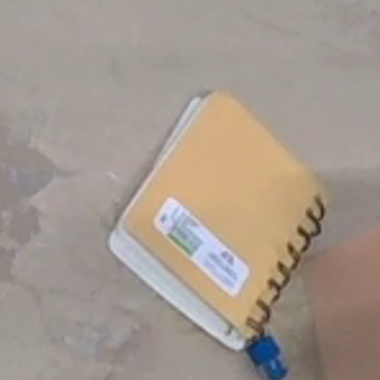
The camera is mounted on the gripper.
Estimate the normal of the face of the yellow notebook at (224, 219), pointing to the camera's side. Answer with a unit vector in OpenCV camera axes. (0.56, -0.40, -0.73)
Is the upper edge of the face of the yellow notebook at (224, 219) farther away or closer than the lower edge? Farther away
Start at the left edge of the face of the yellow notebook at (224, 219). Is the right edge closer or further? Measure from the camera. Further
